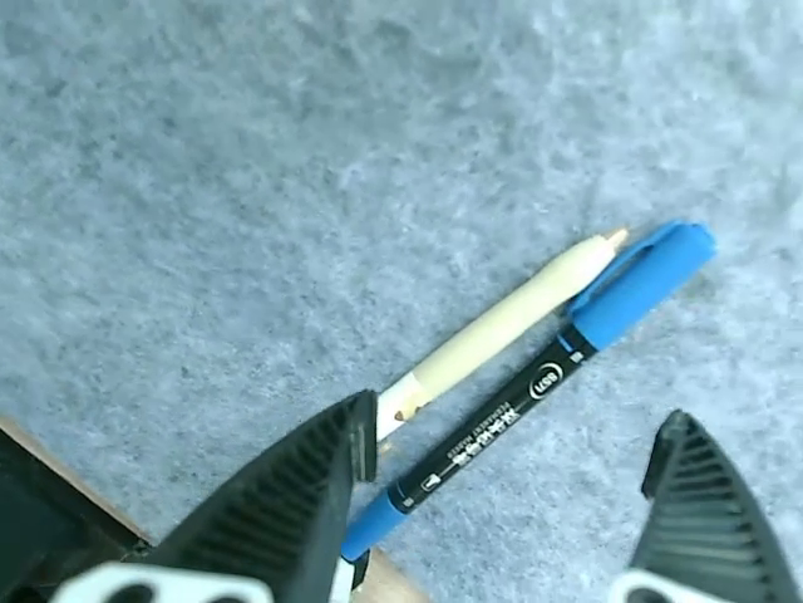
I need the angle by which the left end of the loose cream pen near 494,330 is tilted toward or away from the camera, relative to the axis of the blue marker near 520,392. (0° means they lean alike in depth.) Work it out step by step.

Ends: left 368,428; right 625,228
Axis, right to left (right, down, forward): [-0.75, 0.62, 0.21]
Other ends: left 342,556; right 703,226
Other axis, right to left: [-0.67, 0.70, 0.25]
Result: 3° toward

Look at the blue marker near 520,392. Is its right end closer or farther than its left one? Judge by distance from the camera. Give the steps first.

Ends: right 703,226; left 342,556
Axis, left to right (right, down, forward): [0.67, -0.70, -0.25]
Result: closer

